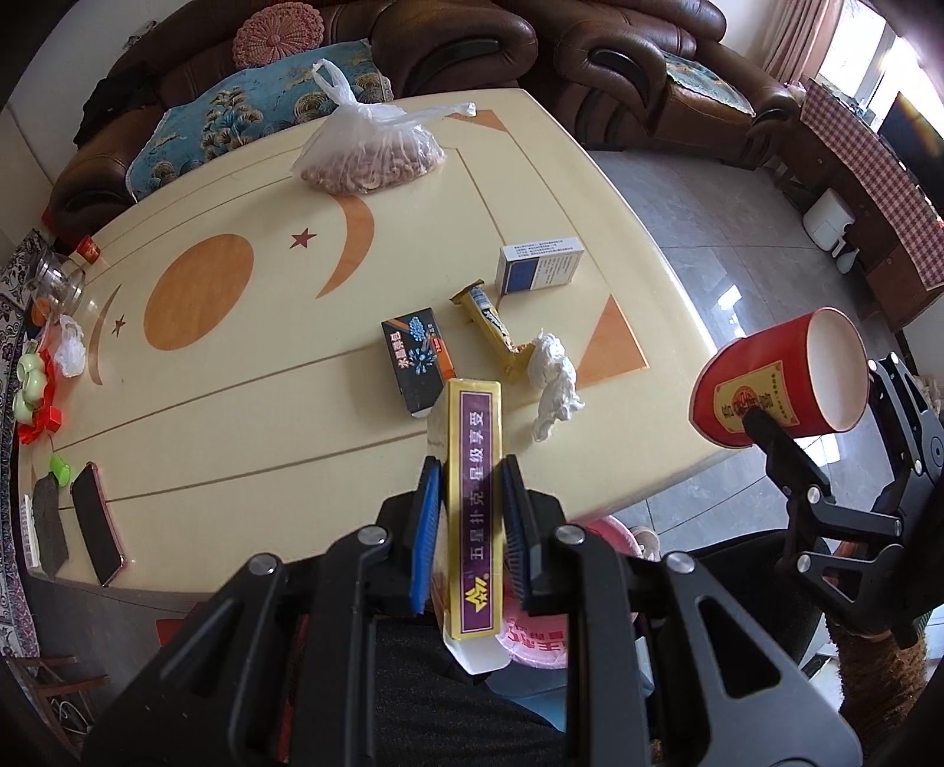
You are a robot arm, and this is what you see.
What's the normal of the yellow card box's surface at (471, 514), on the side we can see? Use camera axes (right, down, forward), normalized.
(0.30, -0.27, -0.92)
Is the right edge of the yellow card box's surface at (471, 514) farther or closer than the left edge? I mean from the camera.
Farther.
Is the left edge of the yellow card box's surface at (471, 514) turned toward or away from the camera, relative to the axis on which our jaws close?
Toward the camera.
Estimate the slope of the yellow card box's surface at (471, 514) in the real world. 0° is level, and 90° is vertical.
16°.
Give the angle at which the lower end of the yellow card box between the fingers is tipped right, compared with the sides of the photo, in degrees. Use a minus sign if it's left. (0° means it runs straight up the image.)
0
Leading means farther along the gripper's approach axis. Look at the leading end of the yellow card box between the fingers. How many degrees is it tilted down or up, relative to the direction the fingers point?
57° up.
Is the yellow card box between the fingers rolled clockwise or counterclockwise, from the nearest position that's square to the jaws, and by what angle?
0°.
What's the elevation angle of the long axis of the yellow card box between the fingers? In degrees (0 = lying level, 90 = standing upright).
4°.
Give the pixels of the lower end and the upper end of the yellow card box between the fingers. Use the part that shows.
(470, 640) and (469, 379)
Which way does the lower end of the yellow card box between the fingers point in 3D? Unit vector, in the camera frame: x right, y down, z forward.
(0.00, 0.96, -0.29)
